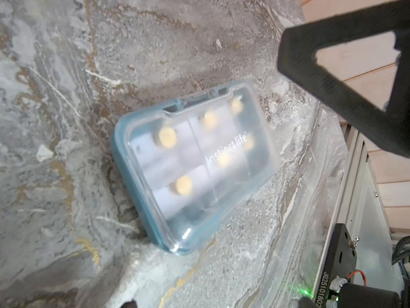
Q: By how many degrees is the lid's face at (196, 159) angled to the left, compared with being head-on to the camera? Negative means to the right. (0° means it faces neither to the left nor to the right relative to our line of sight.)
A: -47
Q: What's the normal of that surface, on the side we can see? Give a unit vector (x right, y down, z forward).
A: [0.75, -0.14, -0.64]
